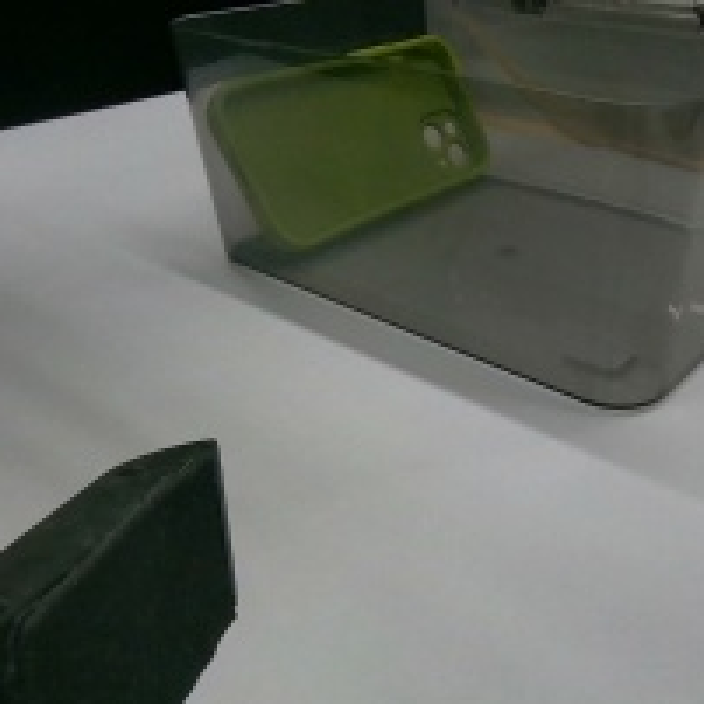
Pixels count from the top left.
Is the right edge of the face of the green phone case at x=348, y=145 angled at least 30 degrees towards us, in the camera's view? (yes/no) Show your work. Normal (right, down, forward): x=-0.72, y=0.43, z=-0.54
Result: Yes
